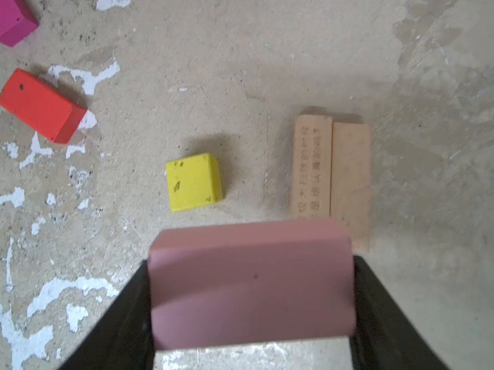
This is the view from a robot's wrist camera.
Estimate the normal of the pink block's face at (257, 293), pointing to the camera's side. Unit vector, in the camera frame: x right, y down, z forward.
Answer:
x=-0.06, y=0.23, z=-0.97
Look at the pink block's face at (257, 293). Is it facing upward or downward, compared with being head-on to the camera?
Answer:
downward
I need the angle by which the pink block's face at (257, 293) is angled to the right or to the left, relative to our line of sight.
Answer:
to the left by 2°
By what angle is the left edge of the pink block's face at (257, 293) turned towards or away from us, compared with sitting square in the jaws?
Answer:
away from us by 4°
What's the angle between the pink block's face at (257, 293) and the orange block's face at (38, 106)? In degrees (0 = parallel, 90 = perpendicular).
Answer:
12°
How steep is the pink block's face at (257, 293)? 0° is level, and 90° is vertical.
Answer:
12°
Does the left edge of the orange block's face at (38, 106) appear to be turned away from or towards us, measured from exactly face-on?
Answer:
away from us
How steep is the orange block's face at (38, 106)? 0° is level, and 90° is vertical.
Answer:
0°
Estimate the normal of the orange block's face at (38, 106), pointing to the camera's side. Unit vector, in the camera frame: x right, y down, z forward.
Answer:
x=-0.08, y=0.03, z=-1.00
